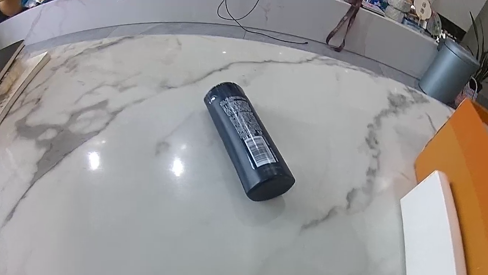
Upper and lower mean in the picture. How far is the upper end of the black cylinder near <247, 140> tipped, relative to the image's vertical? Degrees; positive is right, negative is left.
-26
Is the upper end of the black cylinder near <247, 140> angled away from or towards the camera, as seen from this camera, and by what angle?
42° away from the camera
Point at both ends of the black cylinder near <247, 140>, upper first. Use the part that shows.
<219, 84> and <274, 197>
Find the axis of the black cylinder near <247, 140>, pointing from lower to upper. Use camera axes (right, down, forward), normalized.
[-0.33, -0.69, 0.65]
